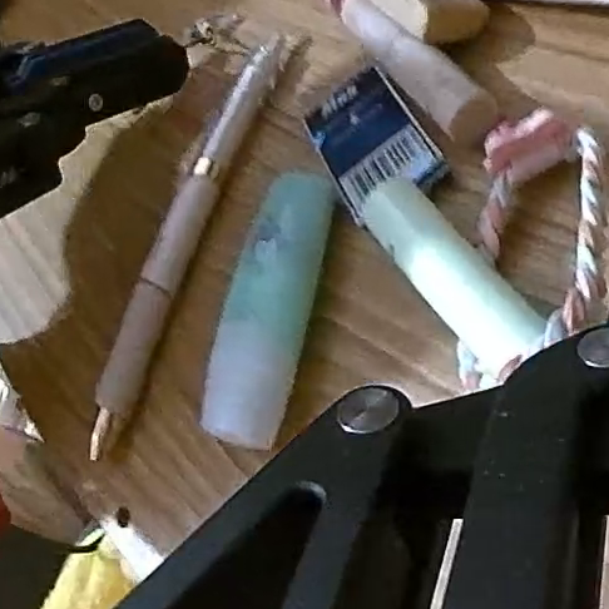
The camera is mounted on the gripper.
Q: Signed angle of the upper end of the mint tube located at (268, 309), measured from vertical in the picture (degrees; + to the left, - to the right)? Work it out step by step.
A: Ends: upper (308, 171); lower (239, 449)
Result: -14
